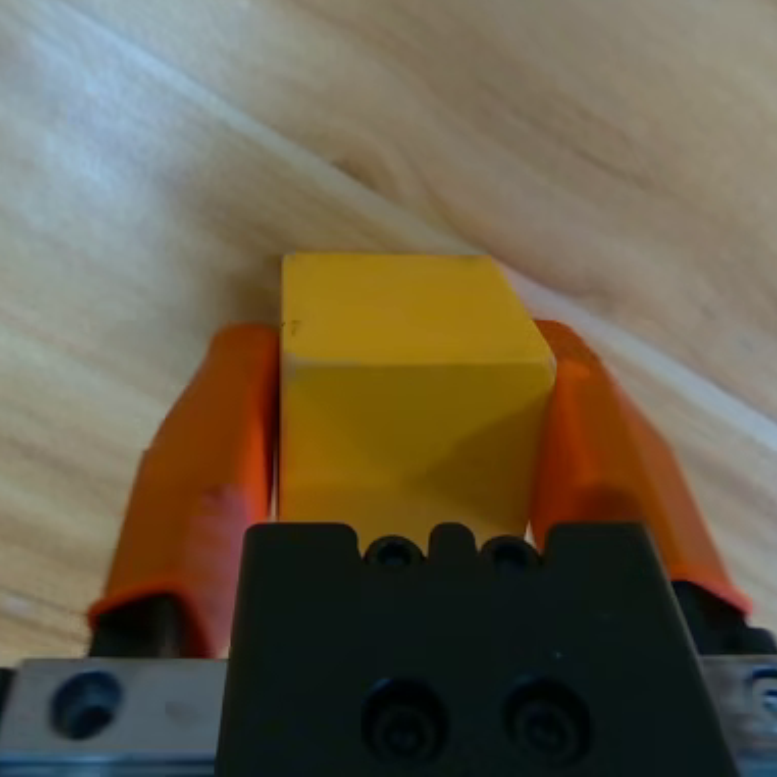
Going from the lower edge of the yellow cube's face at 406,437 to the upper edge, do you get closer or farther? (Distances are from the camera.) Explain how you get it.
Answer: Normal (right, down, forward): [0.10, 0.56, -0.82]
Result: closer
